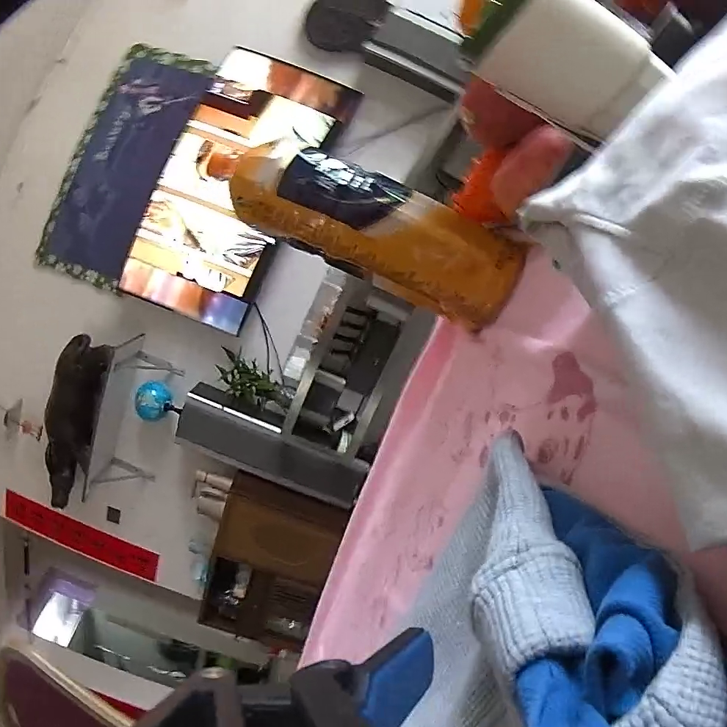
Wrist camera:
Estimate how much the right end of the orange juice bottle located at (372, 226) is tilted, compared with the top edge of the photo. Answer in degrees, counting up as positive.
-24
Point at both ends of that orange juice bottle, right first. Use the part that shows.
(510, 294) and (233, 168)
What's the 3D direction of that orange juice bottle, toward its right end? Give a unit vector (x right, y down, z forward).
x=0.91, y=0.40, z=0.07
